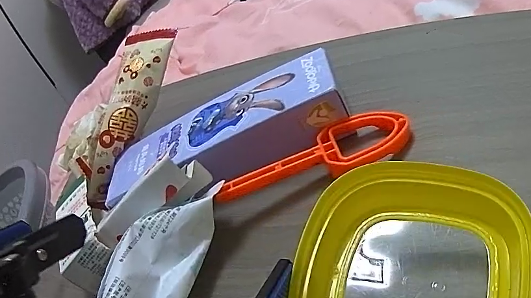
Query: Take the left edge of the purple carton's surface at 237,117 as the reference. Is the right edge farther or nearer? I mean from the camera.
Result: Nearer.
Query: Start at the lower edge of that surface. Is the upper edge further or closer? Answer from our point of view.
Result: Further.
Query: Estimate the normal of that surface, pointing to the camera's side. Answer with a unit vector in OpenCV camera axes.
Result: [-0.48, -0.63, -0.60]
